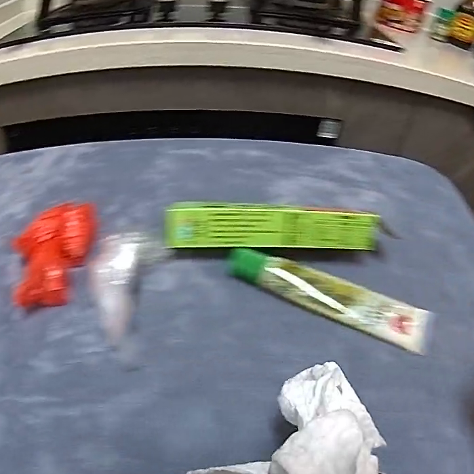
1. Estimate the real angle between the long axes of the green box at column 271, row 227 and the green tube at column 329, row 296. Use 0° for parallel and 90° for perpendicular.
23 deg
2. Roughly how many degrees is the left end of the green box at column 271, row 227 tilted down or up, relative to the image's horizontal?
2 deg up
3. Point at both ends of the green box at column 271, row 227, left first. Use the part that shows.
column 165, row 225 and column 378, row 234
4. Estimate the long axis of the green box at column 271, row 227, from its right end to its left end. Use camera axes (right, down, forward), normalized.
[-1.00, -0.03, 0.00]
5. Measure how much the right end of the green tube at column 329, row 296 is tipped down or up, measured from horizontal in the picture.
22 deg down
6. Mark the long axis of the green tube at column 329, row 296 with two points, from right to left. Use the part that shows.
column 428, row 338 and column 229, row 256
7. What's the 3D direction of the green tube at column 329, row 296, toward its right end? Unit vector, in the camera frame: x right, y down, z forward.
[0.91, 0.36, -0.21]
